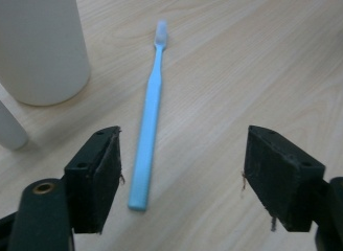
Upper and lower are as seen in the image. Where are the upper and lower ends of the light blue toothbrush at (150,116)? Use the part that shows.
(164,20) and (136,210)
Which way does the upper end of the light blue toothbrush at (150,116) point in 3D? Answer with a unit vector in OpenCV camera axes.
(0.07, -0.83, 0.55)
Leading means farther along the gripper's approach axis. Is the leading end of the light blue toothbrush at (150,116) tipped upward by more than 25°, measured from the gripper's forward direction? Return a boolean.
True
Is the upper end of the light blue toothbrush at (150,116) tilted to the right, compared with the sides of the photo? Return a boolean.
True
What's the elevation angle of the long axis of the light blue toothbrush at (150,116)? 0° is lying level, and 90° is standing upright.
1°
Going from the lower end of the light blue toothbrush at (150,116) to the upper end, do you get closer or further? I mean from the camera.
Further
